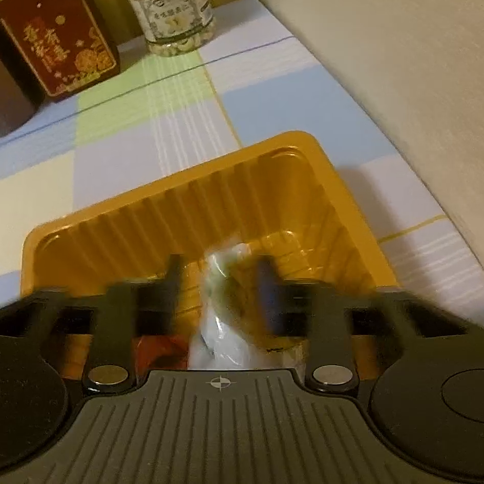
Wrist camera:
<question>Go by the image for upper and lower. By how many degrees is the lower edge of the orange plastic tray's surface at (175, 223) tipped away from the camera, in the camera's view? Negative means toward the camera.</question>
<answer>36</answer>
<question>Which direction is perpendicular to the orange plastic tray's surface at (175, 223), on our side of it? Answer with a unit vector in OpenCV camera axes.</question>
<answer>(0.20, 0.63, -0.75)</answer>
